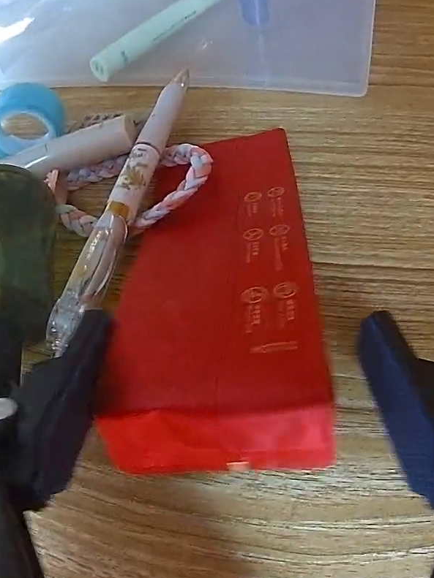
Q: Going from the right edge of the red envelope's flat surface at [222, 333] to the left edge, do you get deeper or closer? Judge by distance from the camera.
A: deeper
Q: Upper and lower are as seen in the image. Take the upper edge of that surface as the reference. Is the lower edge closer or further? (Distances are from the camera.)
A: closer
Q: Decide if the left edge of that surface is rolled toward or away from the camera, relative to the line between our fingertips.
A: away
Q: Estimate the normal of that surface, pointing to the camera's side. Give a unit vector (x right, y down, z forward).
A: (-0.22, -0.73, -0.65)
